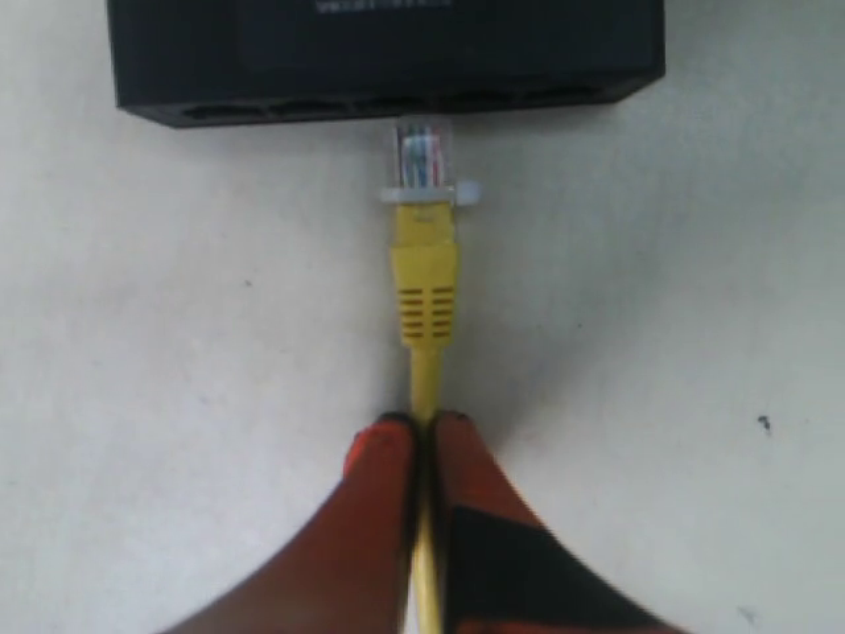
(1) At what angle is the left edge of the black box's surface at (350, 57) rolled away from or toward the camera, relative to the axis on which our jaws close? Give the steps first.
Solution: Normal (right, down, forward): [-0.01, 0.18, -0.98]
Line between the fingertips: [1.00, 0.00, 0.00]
Result: 1 degree away
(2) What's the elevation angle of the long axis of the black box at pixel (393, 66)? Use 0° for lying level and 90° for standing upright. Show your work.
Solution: Ends: left (114, 76); right (665, 54)
Axis, right to left (right, down, forward): [-1.00, 0.04, 0.00]
Up: [0.01, 0.14, -0.99]
Result: 0 degrees
